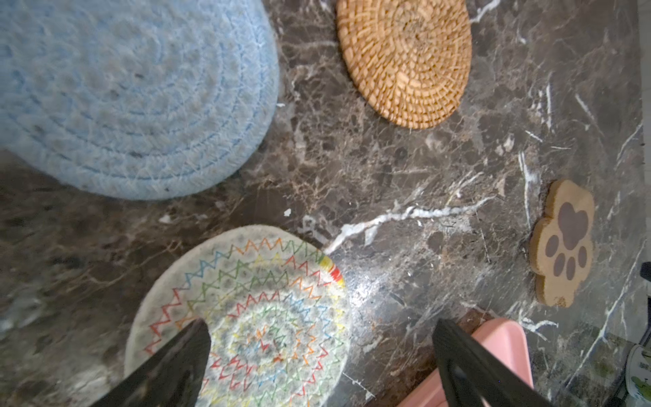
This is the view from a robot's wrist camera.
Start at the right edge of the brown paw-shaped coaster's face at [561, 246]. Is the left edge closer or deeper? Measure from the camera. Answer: closer
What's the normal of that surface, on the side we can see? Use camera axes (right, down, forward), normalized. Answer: [0.41, 0.06, -0.91]
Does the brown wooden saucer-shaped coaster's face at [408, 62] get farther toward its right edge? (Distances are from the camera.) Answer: yep
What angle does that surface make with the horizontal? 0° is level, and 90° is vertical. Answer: 1 deg
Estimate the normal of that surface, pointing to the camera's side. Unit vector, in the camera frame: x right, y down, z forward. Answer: [0.40, 0.05, -0.91]
